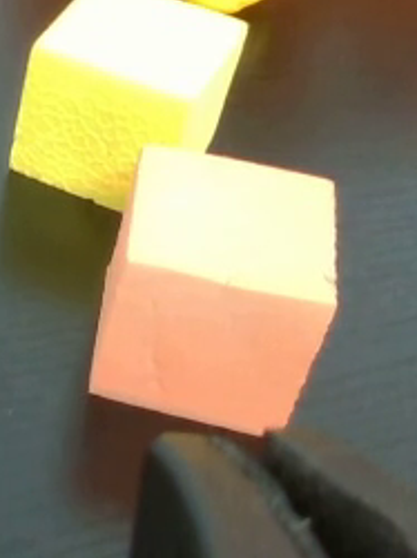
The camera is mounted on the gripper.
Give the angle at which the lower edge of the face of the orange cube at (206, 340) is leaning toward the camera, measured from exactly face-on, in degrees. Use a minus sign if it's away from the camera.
-39

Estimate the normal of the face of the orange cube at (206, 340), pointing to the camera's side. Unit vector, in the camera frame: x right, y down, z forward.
(-0.09, 0.60, -0.80)

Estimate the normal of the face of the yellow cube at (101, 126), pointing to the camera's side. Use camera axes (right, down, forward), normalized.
(-0.34, 0.55, -0.76)

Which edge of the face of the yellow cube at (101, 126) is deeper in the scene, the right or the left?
left

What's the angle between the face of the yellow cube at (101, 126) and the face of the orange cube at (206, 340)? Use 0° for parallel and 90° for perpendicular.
14 degrees

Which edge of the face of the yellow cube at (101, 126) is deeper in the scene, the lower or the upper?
lower

